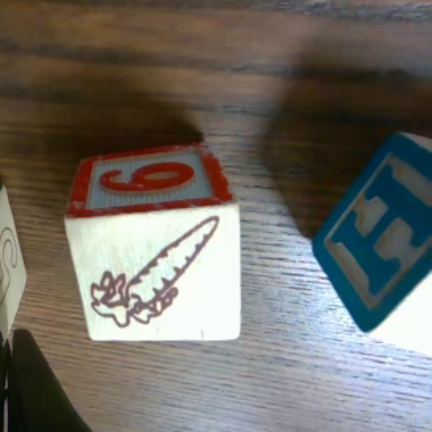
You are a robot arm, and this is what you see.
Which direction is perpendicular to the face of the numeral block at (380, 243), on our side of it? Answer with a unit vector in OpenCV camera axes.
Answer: x=-0.90, y=-0.30, z=-0.33
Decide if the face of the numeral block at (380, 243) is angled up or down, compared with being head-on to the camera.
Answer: Up.
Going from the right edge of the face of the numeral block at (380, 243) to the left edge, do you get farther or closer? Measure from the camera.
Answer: Farther.
